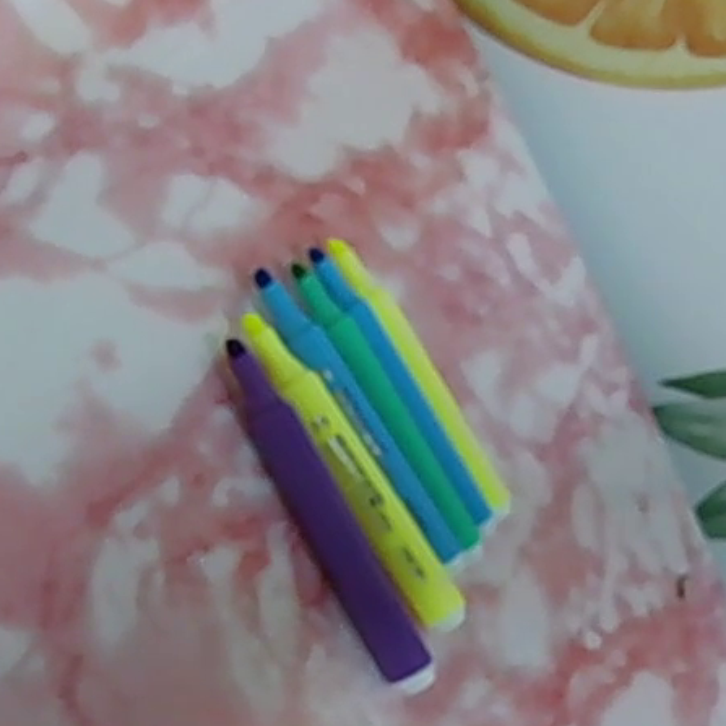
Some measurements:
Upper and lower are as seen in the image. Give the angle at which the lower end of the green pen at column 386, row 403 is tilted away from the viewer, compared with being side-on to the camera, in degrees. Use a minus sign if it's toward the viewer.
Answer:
4
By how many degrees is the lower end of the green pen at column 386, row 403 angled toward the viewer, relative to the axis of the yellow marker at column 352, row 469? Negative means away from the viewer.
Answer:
3
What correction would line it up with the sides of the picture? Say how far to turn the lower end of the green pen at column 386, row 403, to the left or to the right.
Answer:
Turn it to the left by 33 deg
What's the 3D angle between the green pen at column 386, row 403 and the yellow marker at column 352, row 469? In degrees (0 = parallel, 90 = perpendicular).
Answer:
3 deg
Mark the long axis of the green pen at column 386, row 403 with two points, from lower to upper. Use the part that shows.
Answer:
column 477, row 546 and column 296, row 262
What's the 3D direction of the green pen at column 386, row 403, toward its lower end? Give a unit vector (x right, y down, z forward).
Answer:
(0.54, 0.84, 0.03)
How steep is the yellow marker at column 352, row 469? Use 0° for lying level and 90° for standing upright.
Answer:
1 deg
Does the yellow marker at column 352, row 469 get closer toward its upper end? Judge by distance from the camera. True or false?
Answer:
True
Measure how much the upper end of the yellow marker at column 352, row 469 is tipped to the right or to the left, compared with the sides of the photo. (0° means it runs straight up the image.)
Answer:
To the left by 33 deg
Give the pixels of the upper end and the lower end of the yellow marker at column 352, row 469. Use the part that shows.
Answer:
column 252, row 312 and column 454, row 627
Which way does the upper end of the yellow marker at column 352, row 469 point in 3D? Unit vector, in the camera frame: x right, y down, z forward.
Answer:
(-0.53, -0.84, -0.08)
